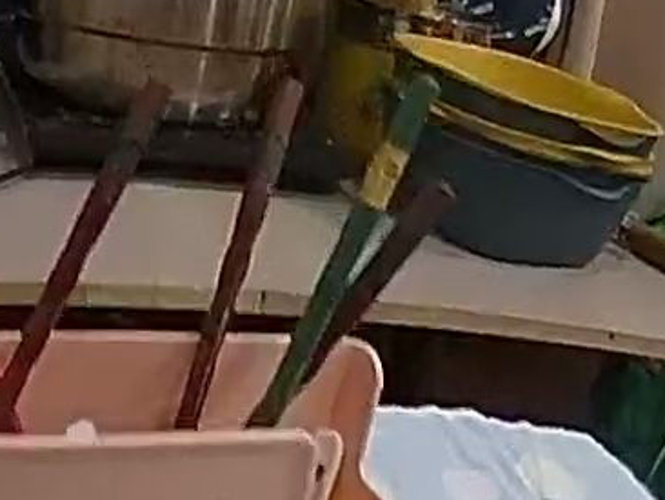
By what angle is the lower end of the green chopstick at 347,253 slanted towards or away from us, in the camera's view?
away from us by 3 degrees
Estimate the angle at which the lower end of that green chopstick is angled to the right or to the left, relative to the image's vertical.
to the left by 25 degrees
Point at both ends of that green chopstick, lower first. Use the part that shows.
262,434 and 430,73
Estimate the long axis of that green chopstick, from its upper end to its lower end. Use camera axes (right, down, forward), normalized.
(-0.42, 0.90, 0.06)
